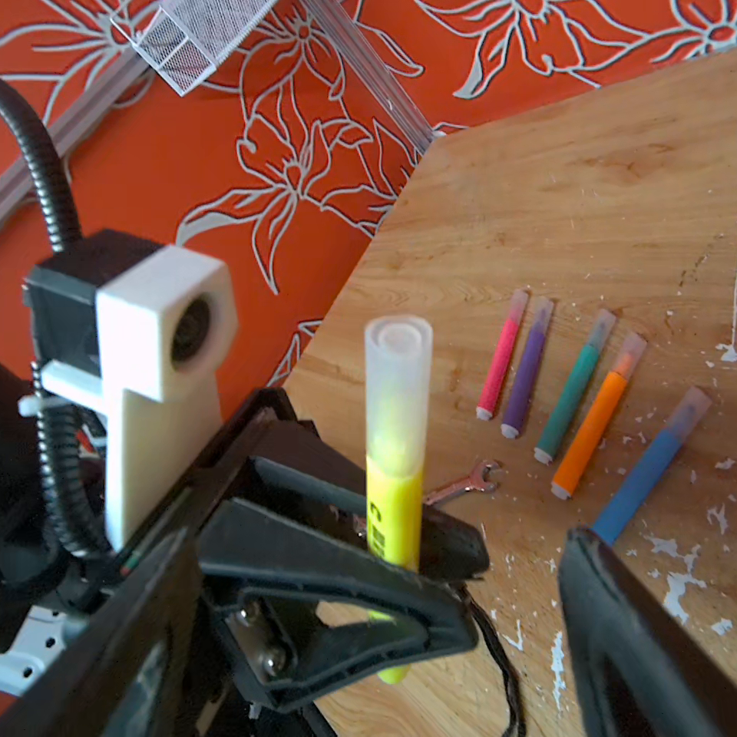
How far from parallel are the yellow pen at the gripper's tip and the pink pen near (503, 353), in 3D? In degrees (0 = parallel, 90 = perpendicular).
65°
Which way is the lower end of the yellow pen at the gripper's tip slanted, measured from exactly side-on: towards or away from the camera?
away
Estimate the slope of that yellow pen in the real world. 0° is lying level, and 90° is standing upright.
50°
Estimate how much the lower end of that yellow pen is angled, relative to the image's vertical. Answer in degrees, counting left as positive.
1
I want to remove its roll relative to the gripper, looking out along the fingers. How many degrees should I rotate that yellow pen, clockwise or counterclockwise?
0°
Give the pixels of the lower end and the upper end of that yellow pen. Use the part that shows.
(393, 569) and (398, 315)
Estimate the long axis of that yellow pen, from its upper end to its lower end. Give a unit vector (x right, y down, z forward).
[0.01, 0.78, 0.62]
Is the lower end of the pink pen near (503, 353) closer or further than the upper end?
closer
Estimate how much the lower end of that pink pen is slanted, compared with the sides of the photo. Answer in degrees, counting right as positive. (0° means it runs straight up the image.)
-17
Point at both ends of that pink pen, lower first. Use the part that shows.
(482, 419) and (523, 289)
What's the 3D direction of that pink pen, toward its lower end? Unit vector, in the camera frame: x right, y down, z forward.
[-0.41, 0.83, -0.37]
